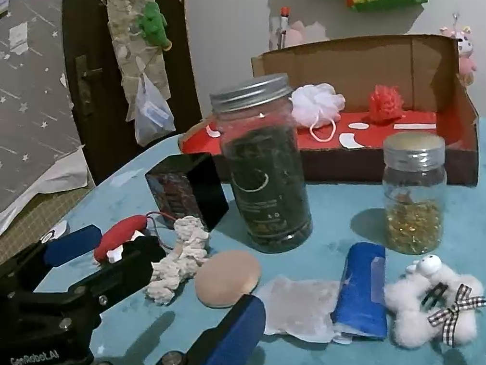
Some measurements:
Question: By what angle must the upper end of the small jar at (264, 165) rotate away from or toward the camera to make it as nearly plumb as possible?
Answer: 0 deg

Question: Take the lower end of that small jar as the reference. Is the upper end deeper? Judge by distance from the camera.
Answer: No

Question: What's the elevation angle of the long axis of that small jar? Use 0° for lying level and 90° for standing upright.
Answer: 89 deg

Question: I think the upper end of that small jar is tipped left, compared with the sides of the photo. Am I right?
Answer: Yes

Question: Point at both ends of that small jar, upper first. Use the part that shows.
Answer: (246, 80) and (288, 250)

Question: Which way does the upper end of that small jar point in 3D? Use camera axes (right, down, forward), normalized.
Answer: [-0.28, -0.88, -0.39]

